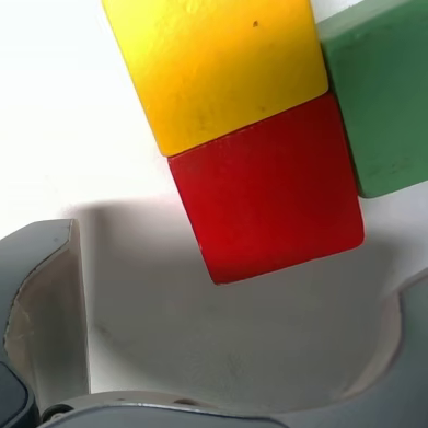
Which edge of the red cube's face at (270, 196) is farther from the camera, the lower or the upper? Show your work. Normal (right, down, forward): x=0.09, y=0.32, z=-0.94
Result: lower
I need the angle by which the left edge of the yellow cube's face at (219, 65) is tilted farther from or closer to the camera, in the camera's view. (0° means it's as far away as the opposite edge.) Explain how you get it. Normal (right, down, forward): x=0.09, y=0.36, z=-0.93
Result: closer by 6°
